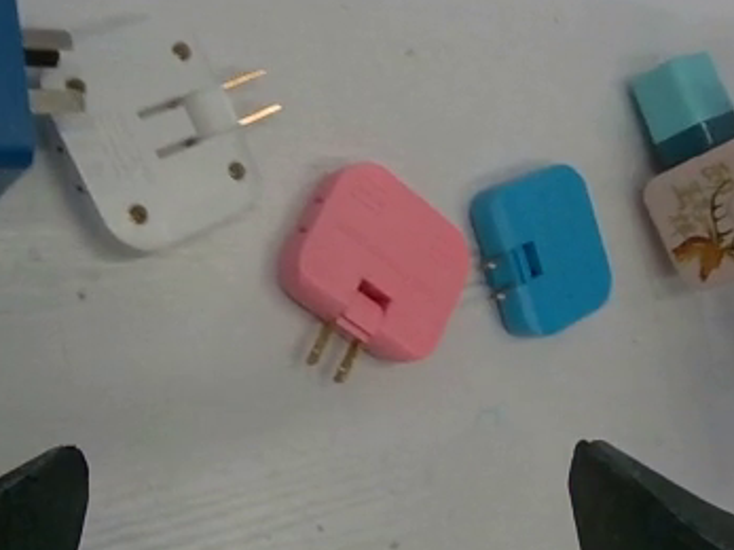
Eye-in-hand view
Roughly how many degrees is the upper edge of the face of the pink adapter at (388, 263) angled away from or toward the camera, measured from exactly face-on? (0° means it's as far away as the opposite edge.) away by 5°
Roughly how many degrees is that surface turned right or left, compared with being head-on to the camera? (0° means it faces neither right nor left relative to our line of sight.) right by 34°
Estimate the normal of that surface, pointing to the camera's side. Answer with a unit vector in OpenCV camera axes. (0.53, -0.07, -0.84)
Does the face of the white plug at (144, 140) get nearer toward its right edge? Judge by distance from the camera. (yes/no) no
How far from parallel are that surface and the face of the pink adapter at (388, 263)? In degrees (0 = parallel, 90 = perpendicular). 2°
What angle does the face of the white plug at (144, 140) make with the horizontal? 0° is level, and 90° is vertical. 0°
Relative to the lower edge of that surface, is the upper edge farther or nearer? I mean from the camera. farther
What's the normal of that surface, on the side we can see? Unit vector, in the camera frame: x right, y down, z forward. (0.55, -0.09, -0.83)
